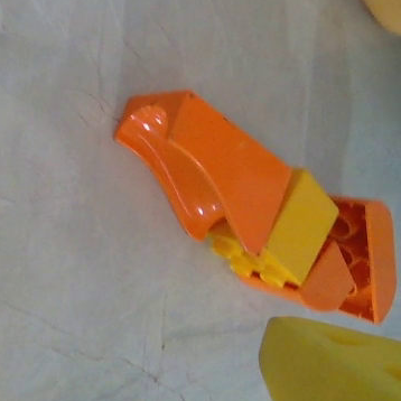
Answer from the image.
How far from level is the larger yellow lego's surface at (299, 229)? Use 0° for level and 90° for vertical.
1 degree
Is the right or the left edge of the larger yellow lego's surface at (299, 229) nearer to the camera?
left
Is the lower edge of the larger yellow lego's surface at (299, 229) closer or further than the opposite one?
further
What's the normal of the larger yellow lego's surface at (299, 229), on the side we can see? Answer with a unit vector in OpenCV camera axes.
[0.71, 0.12, -0.70]
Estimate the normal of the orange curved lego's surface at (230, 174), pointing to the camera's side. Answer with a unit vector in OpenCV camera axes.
[0.71, 0.14, -0.69]
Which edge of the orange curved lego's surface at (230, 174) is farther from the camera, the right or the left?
right
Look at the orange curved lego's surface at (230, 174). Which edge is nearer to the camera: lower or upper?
upper
